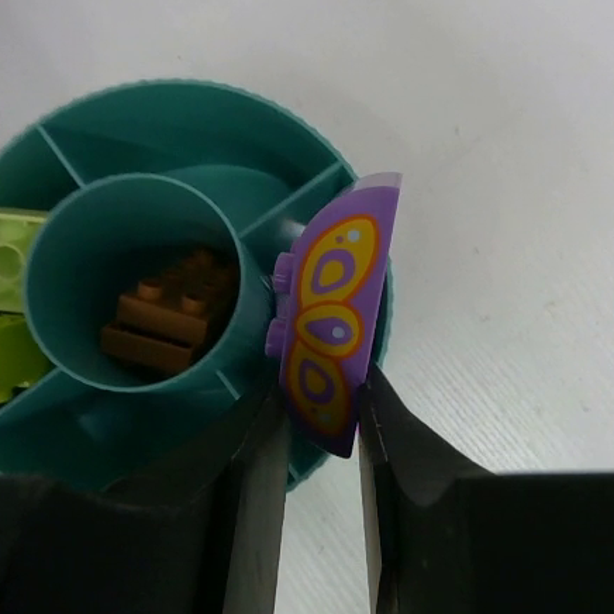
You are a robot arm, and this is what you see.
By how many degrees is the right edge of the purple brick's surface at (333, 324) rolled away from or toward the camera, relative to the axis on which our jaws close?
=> Toward by 10°.
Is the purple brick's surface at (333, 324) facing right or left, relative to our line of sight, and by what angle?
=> Left by 12°.
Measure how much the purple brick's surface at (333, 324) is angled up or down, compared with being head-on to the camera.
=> Down by 16°.
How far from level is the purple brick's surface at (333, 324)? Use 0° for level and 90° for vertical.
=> 24°.
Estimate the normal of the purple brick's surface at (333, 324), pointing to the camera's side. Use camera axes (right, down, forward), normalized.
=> (-0.24, 0.24, -0.94)
